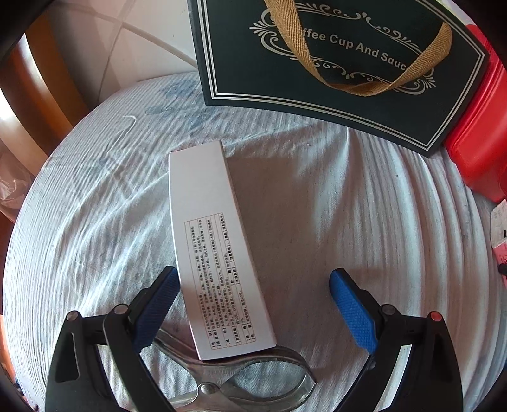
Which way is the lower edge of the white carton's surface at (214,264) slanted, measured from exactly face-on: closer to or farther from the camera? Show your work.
Normal (right, down, forward): x=-0.02, y=-0.45, z=-0.89
Result: closer
